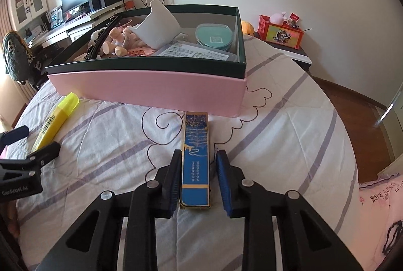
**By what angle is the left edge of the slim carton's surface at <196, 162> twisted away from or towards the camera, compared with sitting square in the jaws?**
Away from the camera by 1°.

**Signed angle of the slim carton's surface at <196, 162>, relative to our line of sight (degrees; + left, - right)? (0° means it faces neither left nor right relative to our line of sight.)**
1

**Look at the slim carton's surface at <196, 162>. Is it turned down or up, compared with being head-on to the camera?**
Up.

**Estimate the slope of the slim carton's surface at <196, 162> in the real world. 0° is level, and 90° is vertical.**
3°.

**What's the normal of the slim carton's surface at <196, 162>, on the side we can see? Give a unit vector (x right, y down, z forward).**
(0.01, -0.49, -0.87)

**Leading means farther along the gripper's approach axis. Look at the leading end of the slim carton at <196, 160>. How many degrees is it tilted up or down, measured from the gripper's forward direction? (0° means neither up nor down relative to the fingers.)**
Up by 38°.

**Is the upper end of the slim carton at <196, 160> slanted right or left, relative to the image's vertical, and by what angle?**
0°.

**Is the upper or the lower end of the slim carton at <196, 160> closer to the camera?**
The lower end.

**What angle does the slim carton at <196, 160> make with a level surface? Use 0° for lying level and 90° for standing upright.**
2°.

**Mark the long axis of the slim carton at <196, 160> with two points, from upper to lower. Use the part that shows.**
<196, 112> and <196, 208>

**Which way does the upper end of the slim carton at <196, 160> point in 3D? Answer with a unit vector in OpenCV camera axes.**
(-0.02, -0.87, 0.49)

